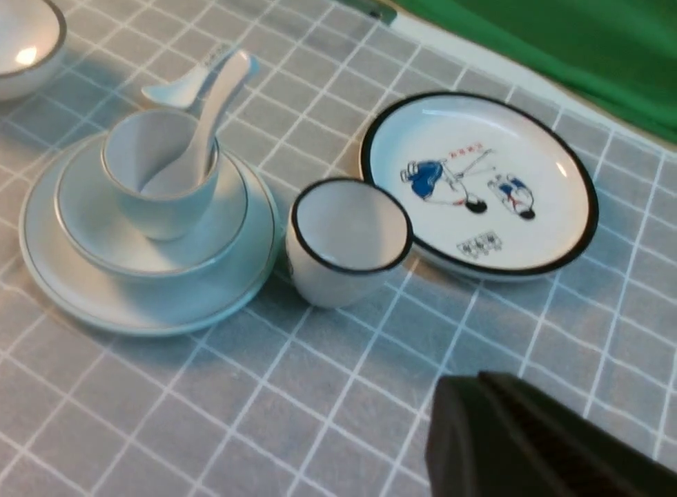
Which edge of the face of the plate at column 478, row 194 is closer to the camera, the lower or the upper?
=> the lower edge
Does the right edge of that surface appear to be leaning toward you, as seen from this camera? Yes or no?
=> no
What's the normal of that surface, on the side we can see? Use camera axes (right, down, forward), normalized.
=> (0.22, -0.52, -0.83)
